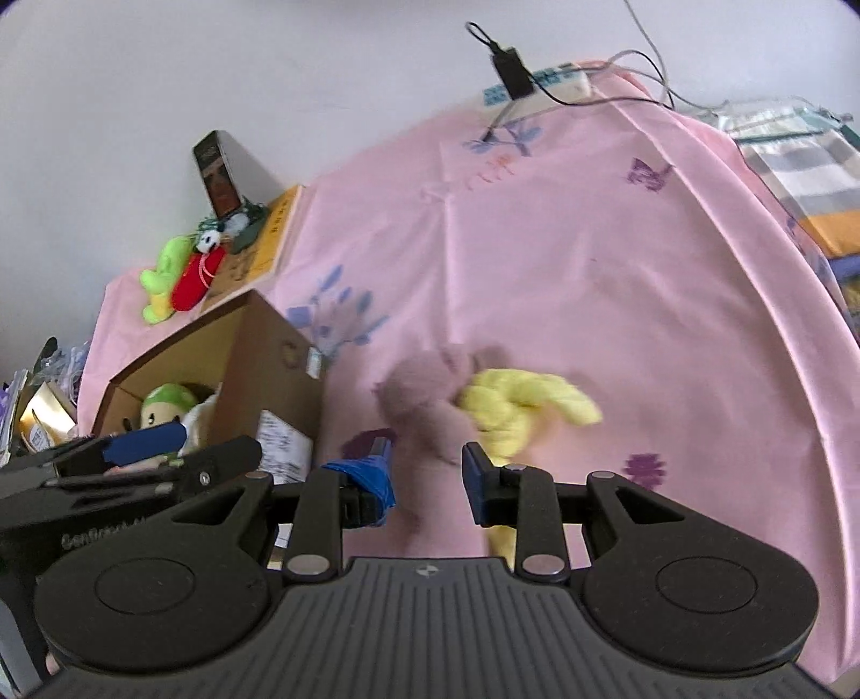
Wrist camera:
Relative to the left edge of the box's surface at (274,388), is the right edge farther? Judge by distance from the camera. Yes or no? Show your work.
Normal (right, down, forward): x=0.90, y=-0.29, z=-0.33
Result: yes
